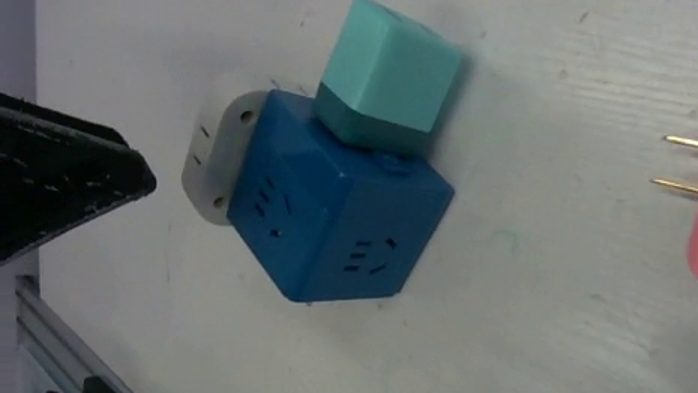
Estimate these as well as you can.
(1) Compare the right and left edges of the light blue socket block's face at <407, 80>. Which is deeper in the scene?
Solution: right
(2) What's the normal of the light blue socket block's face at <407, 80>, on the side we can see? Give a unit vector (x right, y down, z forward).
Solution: x=0.46, y=0.43, z=-0.78
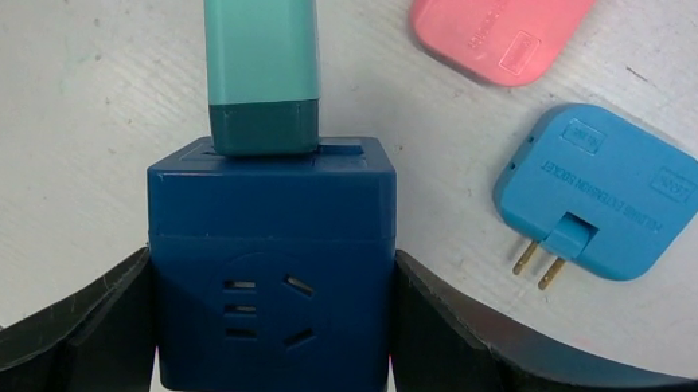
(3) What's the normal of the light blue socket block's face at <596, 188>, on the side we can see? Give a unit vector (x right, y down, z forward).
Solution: x=-0.09, y=0.24, z=-0.97
